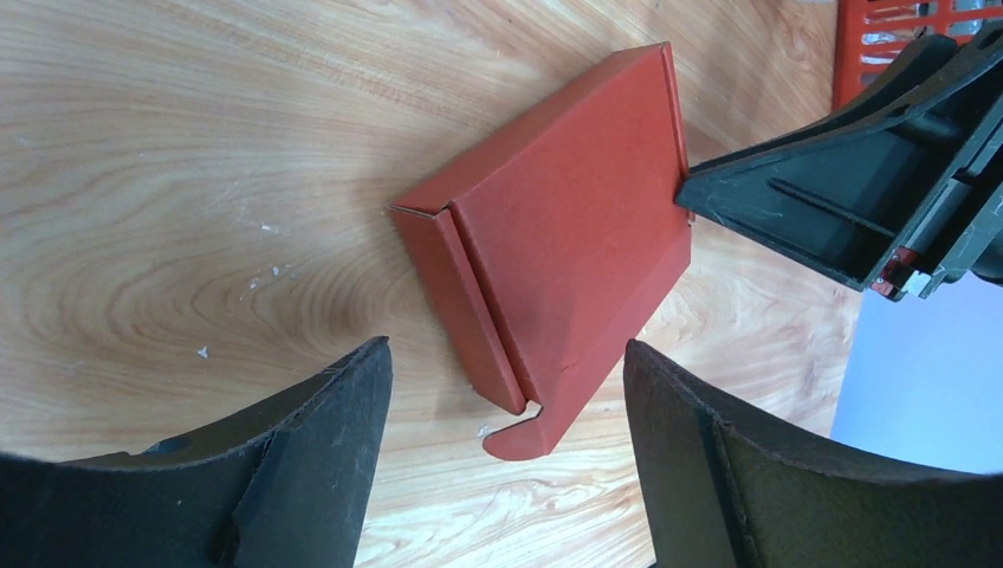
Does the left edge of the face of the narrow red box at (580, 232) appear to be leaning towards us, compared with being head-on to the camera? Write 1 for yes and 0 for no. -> 1
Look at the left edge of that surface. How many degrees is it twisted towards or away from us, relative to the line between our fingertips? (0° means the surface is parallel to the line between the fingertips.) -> 46 degrees towards us
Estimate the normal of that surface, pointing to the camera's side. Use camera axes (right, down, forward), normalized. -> [0.71, 0.14, -0.69]
